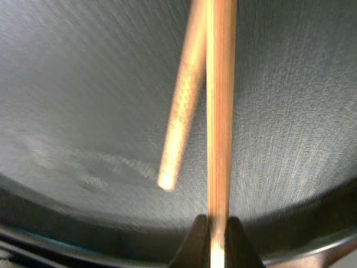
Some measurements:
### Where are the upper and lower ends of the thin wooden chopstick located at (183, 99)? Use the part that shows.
(204, 0) and (165, 190)

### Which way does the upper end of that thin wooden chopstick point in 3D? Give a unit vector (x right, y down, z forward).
(0.17, -0.80, -0.58)

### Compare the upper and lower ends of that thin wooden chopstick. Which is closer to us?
upper

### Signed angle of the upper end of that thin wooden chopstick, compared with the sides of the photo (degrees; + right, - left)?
12

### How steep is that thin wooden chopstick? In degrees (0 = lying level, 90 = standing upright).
1°

